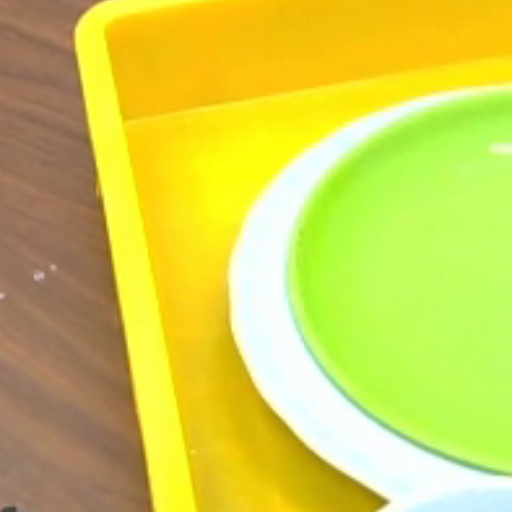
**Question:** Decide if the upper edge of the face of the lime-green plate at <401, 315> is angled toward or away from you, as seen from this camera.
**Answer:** away

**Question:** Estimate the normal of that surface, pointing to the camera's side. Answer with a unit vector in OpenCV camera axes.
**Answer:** [0.06, -0.59, -0.81]

